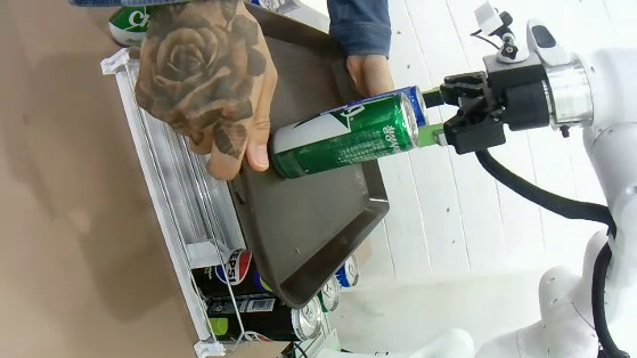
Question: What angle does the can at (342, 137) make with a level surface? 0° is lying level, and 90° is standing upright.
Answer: 86°

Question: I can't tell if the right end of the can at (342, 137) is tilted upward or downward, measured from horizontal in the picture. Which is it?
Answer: Up

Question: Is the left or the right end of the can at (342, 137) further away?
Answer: Left

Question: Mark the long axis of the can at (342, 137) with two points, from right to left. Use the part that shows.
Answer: (415, 116) and (271, 160)

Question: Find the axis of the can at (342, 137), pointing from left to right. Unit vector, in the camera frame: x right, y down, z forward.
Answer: x=0.89, y=-0.25, z=-0.39

